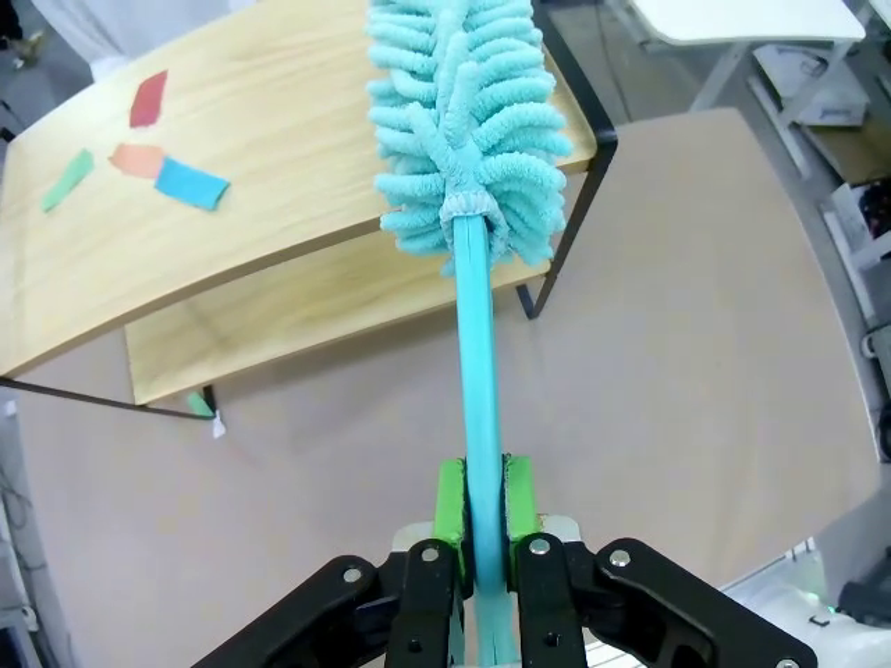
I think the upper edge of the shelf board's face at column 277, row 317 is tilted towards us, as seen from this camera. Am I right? No
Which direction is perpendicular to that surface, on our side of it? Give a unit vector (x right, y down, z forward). [-0.05, -0.21, -0.98]
